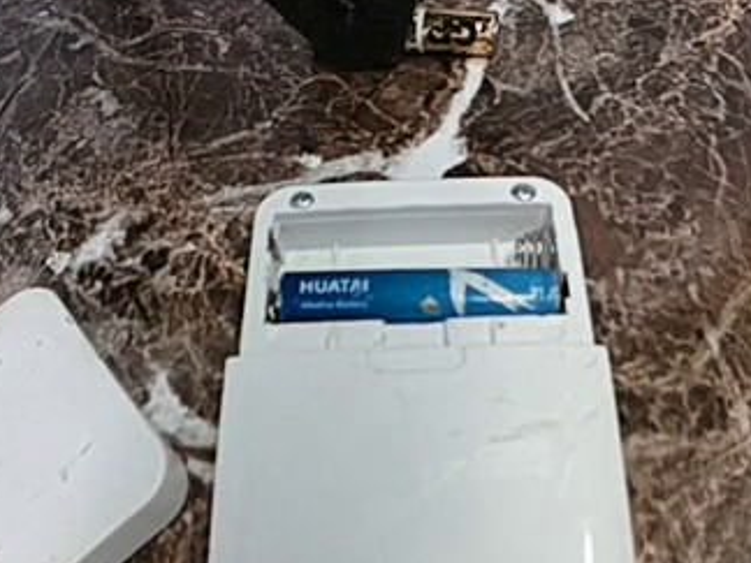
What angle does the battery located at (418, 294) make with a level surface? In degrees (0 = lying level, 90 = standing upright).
3 degrees
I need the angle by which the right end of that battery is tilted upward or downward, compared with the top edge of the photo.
up by 2 degrees
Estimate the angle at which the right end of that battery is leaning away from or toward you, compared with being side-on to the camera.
toward by 2 degrees
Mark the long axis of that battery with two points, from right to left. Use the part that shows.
(560, 292) and (276, 300)
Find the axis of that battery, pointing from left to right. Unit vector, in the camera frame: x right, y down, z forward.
x=1.00, y=-0.03, z=-0.08
